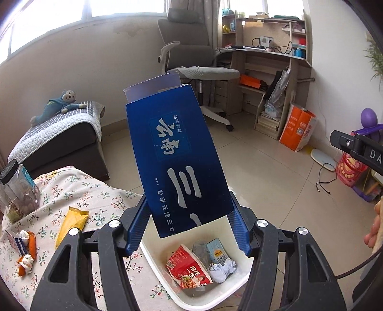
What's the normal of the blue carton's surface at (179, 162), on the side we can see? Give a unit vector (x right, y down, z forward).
(0.01, -0.15, -0.99)
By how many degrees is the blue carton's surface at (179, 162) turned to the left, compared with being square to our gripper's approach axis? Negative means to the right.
2
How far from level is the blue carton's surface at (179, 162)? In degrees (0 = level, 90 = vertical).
46 degrees
